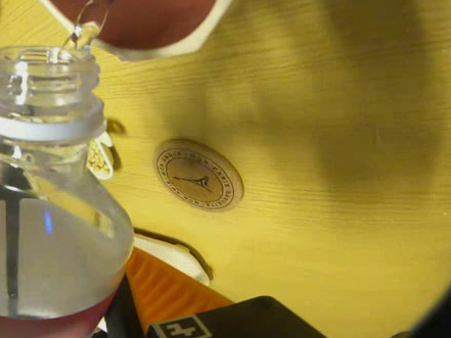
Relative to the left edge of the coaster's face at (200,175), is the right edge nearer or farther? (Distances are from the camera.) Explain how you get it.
Normal (right, down, forward): (-0.40, 0.66, -0.64)
Result: Nearer
